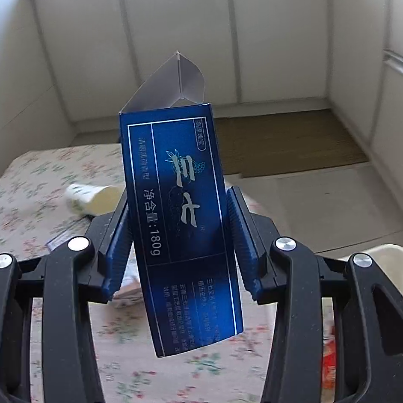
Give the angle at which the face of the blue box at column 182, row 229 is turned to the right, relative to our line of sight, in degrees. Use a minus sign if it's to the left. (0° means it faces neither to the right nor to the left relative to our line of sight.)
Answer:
8
